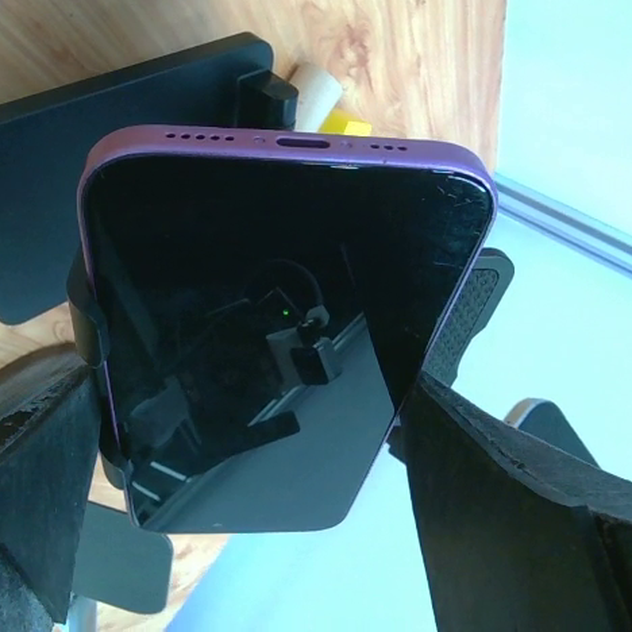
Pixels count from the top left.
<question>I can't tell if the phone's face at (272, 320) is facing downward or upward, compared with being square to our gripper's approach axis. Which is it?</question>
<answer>up</answer>
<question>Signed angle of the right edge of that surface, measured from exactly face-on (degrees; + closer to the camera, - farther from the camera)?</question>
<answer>-6</answer>
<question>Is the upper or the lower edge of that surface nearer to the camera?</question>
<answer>upper</answer>
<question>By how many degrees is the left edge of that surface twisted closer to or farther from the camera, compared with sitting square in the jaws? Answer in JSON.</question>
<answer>{"direction": "closer", "degrees": 4}</answer>
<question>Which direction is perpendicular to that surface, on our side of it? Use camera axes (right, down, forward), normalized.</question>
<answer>[0.14, 0.65, -0.74]</answer>
